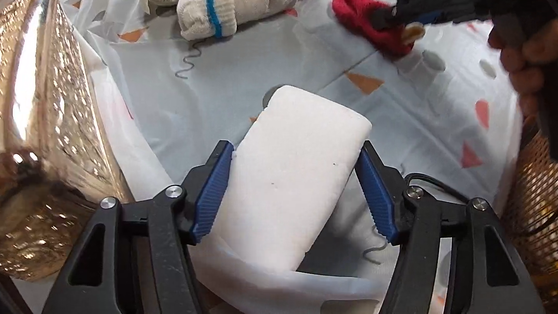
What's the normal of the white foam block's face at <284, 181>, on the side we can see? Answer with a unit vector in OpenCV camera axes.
[-0.05, -0.38, -0.92]
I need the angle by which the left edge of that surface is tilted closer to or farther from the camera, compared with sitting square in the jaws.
farther from the camera by 1°
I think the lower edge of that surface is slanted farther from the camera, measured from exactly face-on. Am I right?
no
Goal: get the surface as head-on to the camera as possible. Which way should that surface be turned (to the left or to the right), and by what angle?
turn it to the right by 2°
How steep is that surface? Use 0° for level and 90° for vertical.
6°
